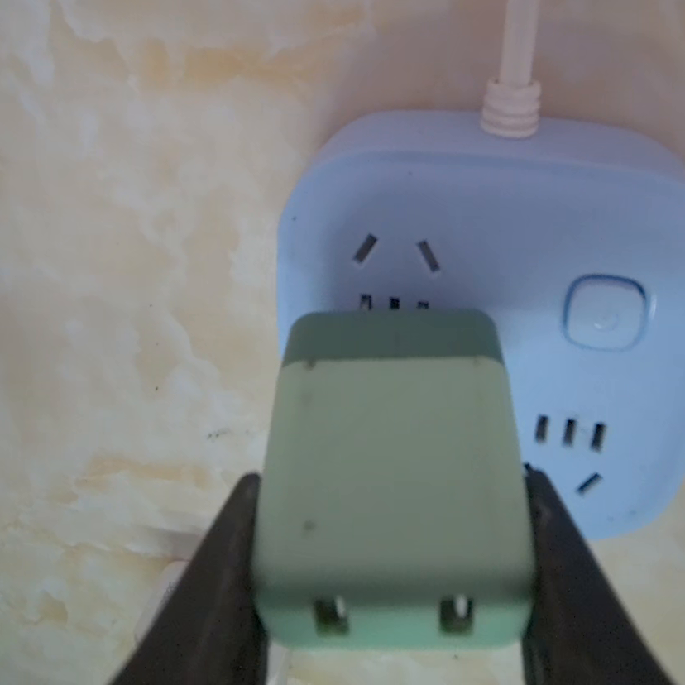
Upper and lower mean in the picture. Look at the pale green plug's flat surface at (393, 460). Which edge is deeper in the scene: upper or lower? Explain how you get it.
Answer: Normal (right, down, forward): x=-0.11, y=-0.69, z=-0.71
Result: upper
